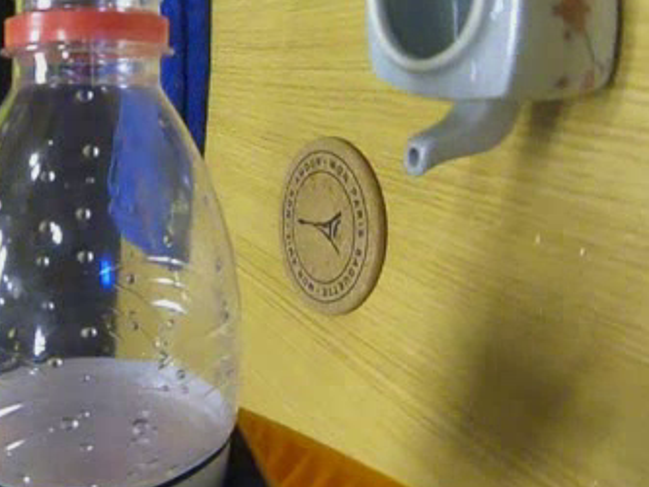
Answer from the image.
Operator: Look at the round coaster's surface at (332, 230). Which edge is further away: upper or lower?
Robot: lower
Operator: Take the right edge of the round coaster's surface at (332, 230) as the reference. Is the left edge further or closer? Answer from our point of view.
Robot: further
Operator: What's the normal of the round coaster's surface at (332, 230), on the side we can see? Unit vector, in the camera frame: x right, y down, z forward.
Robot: x=-0.86, y=0.08, z=-0.51
